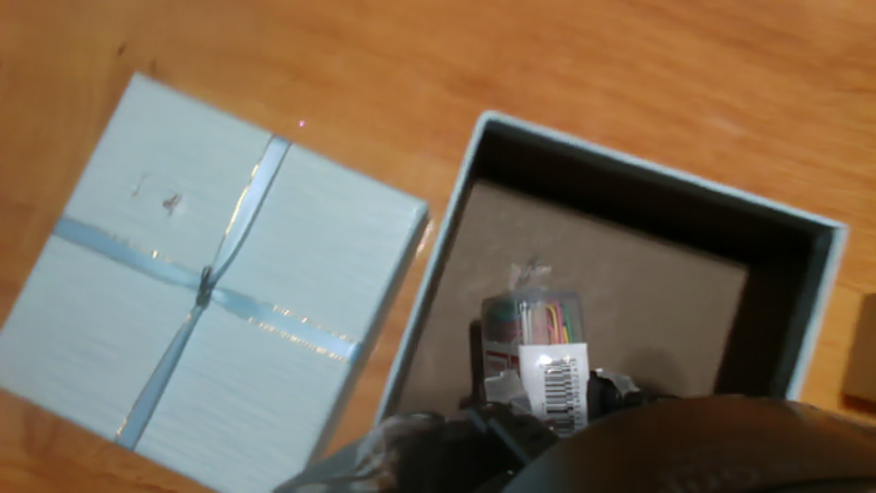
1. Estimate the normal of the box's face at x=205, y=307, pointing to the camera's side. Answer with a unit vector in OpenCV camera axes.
x=-0.02, y=-0.13, z=-0.99
